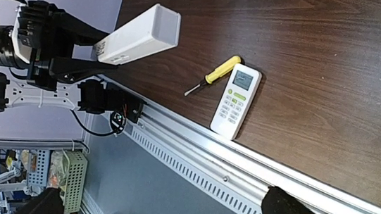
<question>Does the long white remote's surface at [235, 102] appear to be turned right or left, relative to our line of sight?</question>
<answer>left</answer>
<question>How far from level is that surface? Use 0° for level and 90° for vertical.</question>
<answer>0°</answer>
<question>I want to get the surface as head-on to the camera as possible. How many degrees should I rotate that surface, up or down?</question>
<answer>turn it 3° down</answer>
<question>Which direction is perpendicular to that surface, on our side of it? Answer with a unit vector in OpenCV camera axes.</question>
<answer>(-0.64, -0.03, -0.77)</answer>
